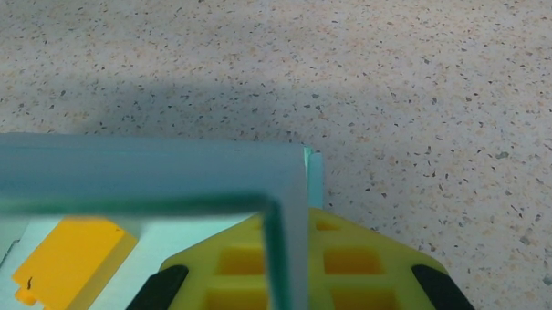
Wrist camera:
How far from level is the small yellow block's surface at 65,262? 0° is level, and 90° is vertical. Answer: 9°
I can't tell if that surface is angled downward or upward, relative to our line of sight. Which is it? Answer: up
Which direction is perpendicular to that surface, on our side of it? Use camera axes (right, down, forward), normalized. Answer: x=0.05, y=-0.50, z=-0.87
